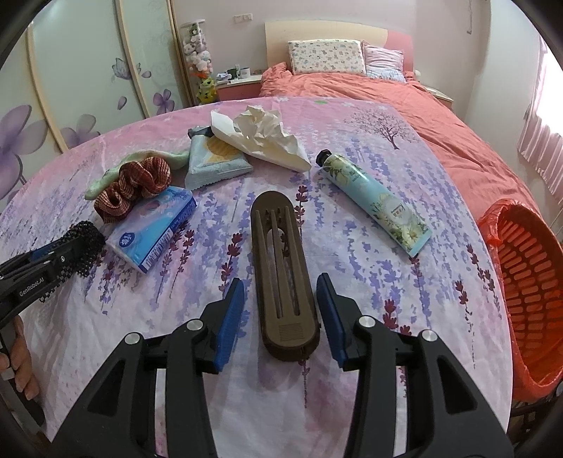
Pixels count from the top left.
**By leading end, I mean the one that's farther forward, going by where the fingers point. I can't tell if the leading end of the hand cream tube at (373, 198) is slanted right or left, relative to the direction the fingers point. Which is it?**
left

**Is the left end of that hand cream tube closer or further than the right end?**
further

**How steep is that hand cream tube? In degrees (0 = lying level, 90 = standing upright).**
8°

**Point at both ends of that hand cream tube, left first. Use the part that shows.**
(317, 154) and (424, 247)

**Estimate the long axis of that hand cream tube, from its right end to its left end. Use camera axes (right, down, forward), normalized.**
(-0.62, -0.67, 0.41)

